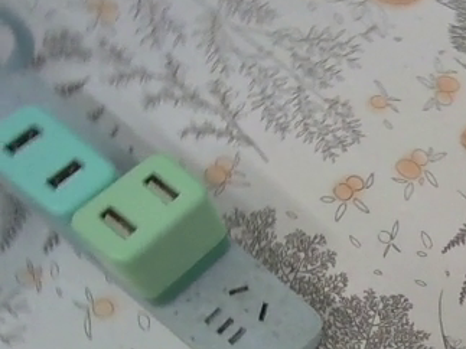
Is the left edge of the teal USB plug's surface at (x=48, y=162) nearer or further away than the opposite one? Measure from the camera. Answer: Further away.
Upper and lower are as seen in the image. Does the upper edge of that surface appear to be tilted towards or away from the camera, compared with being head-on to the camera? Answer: Away.
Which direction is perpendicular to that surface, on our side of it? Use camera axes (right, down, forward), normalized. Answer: [-0.14, -0.47, -0.87]
